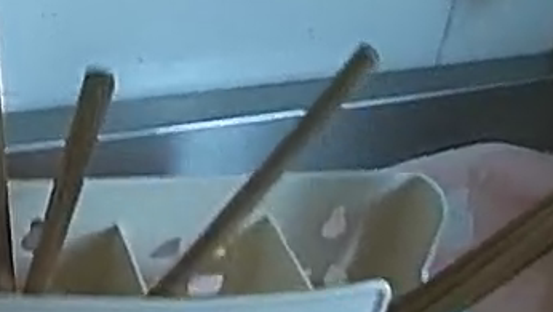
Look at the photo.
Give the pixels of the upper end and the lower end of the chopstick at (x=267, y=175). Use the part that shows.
(x=372, y=48) and (x=157, y=299)
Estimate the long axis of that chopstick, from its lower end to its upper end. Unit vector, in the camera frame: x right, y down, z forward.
(0.62, -0.72, -0.32)
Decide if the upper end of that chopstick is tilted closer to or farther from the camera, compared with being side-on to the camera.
Closer.
